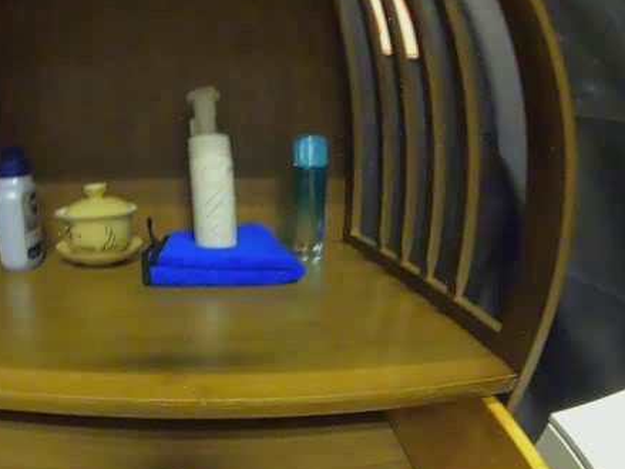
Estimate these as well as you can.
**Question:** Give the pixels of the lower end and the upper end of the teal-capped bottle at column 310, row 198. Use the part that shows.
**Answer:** column 304, row 262 and column 311, row 133

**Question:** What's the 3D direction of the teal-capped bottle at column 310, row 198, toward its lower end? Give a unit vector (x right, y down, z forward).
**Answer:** x=-0.10, y=0.95, z=0.30

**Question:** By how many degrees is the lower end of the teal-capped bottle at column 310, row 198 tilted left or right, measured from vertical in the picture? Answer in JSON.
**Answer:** {"direction": "left", "degrees": 3}

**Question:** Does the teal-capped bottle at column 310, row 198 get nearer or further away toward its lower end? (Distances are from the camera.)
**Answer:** Further away

